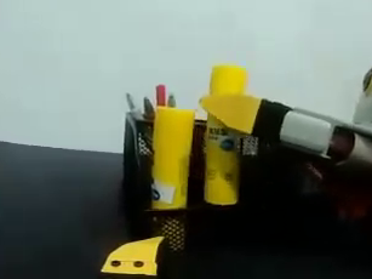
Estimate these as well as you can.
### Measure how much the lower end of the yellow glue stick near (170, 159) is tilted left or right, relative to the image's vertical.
5° left

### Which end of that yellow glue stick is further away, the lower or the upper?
Lower

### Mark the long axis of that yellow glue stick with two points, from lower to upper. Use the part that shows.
(167, 210) and (177, 108)

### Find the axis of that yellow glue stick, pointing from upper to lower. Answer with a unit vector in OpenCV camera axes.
x=-0.13, y=0.98, z=0.12

